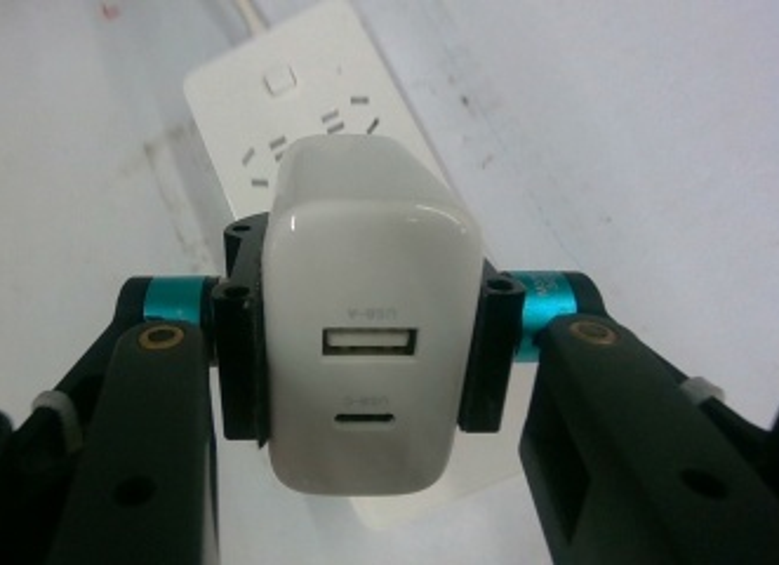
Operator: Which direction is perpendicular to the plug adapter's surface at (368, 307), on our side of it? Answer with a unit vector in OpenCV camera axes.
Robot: x=0.14, y=0.40, z=-0.90
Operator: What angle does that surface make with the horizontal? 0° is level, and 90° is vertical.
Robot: 35°
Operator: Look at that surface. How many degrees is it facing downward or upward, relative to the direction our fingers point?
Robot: 6° down
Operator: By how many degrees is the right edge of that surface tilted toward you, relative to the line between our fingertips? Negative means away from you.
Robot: 1
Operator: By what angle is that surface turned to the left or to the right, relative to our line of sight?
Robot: 6° right
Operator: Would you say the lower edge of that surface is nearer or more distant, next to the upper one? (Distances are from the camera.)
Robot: more distant
